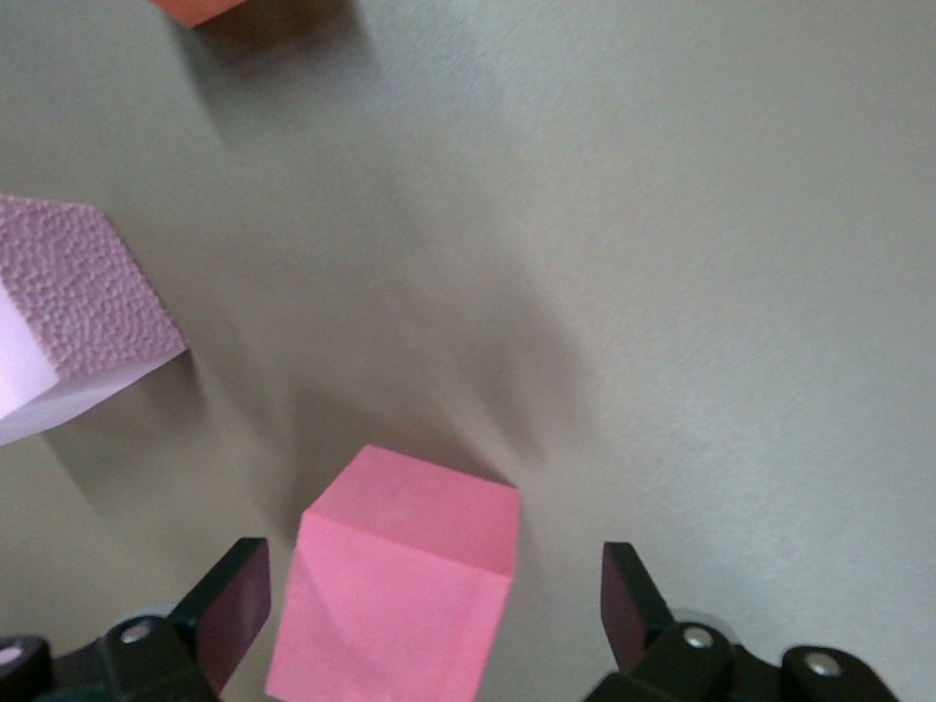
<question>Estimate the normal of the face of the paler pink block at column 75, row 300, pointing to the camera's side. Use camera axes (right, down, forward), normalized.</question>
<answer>x=0.86, y=-0.49, z=-0.15</answer>
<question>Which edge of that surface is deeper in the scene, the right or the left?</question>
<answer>Right.</answer>
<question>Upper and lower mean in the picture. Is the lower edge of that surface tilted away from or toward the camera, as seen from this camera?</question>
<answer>Toward.</answer>
